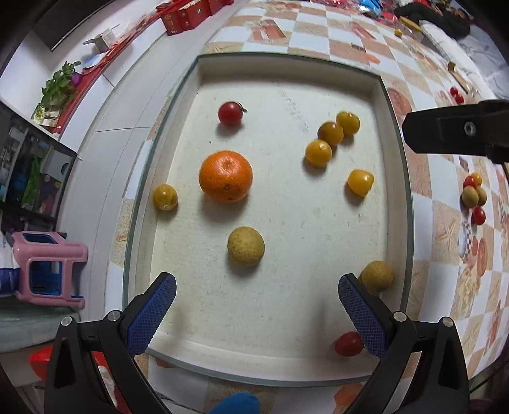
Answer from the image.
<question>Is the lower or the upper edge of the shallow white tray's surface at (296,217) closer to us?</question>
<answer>Lower</answer>
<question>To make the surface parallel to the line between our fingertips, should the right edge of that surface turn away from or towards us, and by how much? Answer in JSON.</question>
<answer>{"turn": "away", "degrees": 4}</answer>
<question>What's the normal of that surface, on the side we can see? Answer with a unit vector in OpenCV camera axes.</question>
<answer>(-0.07, -0.24, -0.97)</answer>
